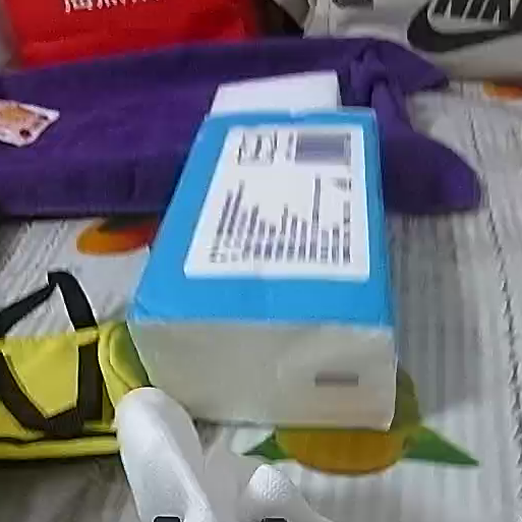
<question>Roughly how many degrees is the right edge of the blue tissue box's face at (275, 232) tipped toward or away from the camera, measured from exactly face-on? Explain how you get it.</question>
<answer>Normal (right, down, forward): [-0.09, -0.78, -0.62]
Result: toward by 8 degrees</answer>
